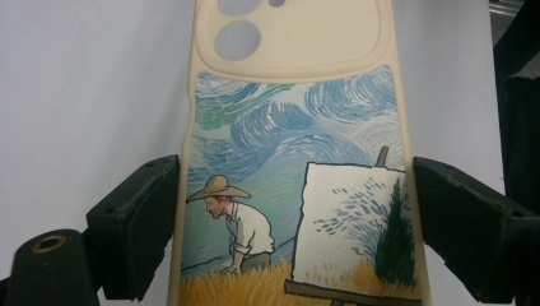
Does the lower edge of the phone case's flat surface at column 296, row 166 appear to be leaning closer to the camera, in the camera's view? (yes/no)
yes
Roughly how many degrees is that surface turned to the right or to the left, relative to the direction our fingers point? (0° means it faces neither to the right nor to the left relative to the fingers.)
to the left by 1 degree
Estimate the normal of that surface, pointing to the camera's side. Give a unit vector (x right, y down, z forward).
x=-0.02, y=-0.32, z=-0.95
